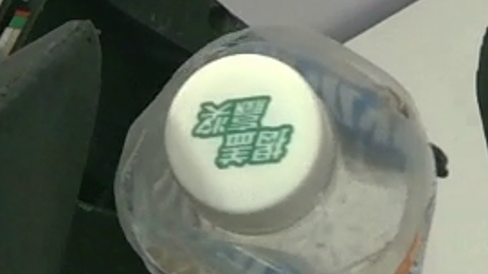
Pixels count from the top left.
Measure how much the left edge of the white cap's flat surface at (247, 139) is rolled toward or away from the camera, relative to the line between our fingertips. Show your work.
Normal (right, down, forward): x=-0.14, y=-0.05, z=-0.99
Line between the fingertips: x=1.00, y=0.01, z=-0.07
Result: away by 5°
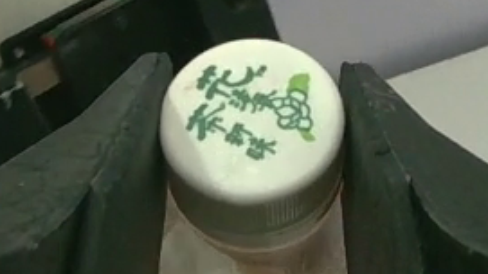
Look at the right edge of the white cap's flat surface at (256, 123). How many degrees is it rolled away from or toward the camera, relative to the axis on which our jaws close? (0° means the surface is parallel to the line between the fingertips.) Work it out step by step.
Normal (right, down, forward): x=-0.07, y=-0.47, z=-0.88
Line between the fingertips: x=1.00, y=0.00, z=-0.03
Result: toward by 3°
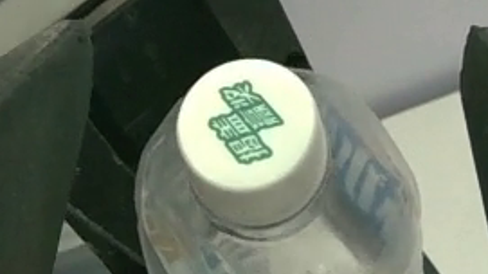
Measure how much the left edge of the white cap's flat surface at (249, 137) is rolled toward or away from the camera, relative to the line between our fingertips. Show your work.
Normal (right, down, forward): x=-0.19, y=-0.28, z=-0.94
Line between the fingertips: x=1.00, y=0.01, z=-0.05
Result: away by 8°
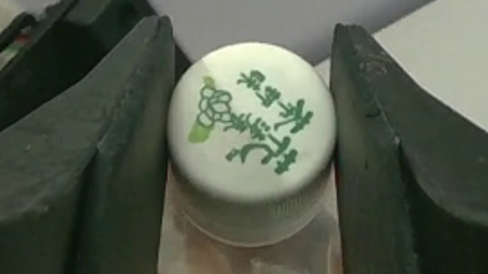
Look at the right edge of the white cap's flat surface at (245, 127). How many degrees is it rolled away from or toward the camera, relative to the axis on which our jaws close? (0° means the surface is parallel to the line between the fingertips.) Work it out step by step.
Normal (right, down, forward): x=-0.07, y=-0.25, z=-0.97
Line between the fingertips: x=1.00, y=0.00, z=-0.02
Result: toward by 3°
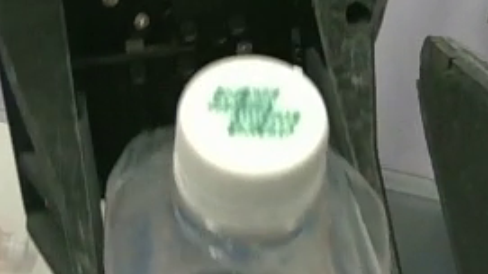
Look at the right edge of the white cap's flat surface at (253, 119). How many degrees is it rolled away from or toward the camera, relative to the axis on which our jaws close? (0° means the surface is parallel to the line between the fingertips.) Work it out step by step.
Normal (right, down, forward): x=0.00, y=-0.64, z=-0.76
Line between the fingertips: x=1.00, y=0.00, z=0.03
Result: toward by 1°
